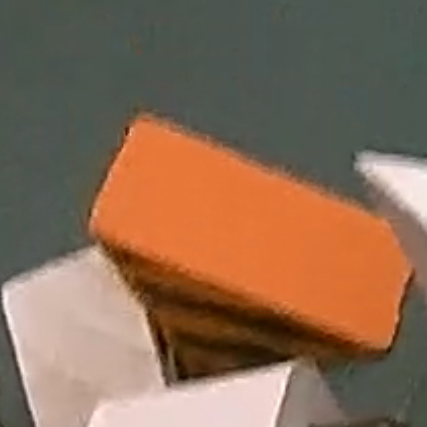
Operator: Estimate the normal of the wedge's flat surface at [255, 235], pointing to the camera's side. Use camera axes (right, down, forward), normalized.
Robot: x=0.26, y=-0.59, z=-0.76
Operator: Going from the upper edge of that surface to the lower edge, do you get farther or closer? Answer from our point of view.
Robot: closer
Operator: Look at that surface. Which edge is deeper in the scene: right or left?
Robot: the right edge
